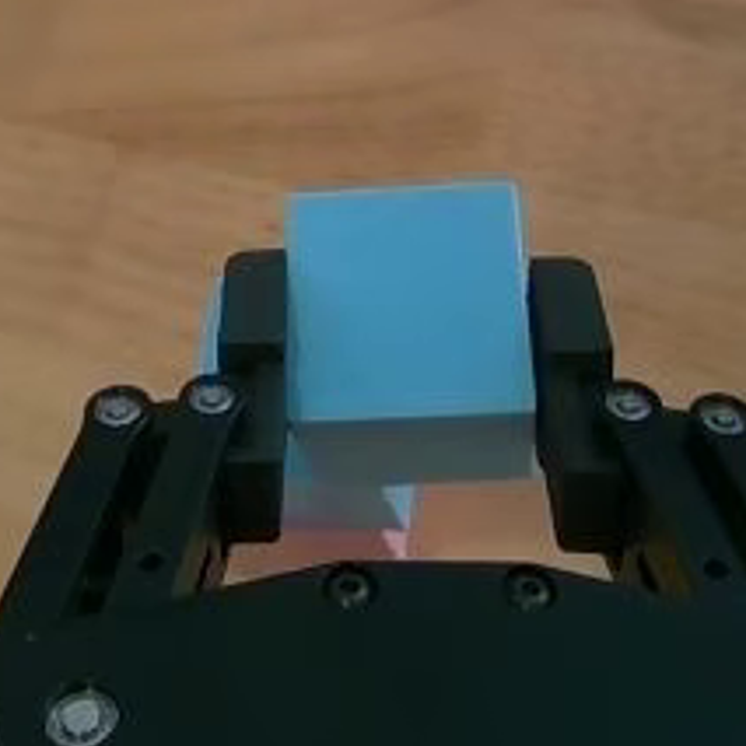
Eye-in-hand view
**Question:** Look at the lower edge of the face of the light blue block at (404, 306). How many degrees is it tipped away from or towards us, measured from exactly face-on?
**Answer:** Towards by 20 degrees

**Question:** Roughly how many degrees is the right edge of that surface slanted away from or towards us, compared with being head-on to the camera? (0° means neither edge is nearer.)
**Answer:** Towards by 3 degrees

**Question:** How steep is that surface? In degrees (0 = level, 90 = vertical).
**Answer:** 4 degrees

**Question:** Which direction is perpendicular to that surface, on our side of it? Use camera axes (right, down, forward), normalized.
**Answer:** (-0.08, -0.30, -0.95)

